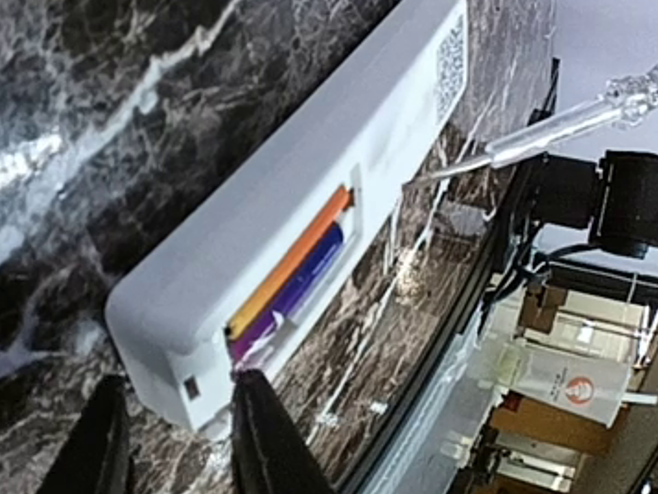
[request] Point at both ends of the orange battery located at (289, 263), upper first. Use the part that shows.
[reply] (348, 189) and (228, 335)
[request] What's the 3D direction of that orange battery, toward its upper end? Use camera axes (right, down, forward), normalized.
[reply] (0.49, -0.65, 0.57)
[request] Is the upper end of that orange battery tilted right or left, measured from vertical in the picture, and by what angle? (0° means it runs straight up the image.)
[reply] Right by 39°
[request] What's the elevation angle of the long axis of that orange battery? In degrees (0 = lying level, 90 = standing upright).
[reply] 2°
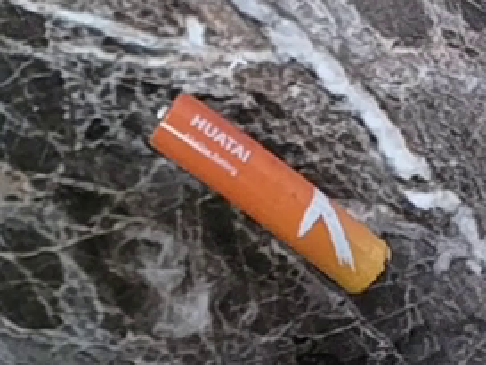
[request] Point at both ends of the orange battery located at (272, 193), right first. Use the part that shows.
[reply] (378, 278) and (162, 114)
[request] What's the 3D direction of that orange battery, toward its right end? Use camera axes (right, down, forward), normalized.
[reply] (0.80, 0.58, 0.14)
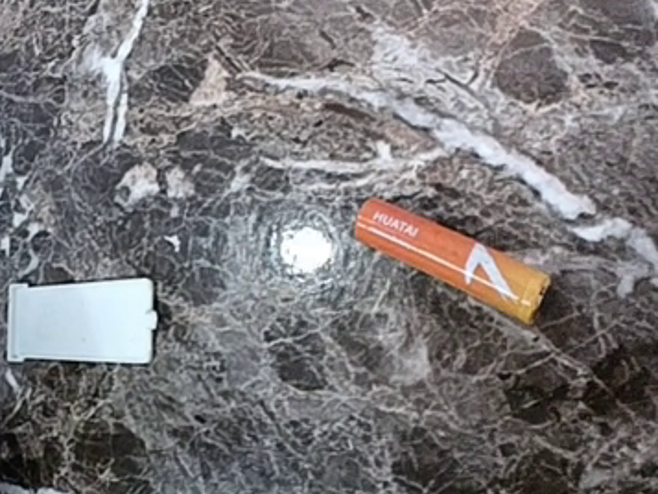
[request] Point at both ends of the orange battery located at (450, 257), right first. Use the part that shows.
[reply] (543, 301) and (356, 216)
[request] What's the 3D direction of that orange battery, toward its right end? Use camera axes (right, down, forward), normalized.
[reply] (0.83, 0.35, -0.43)
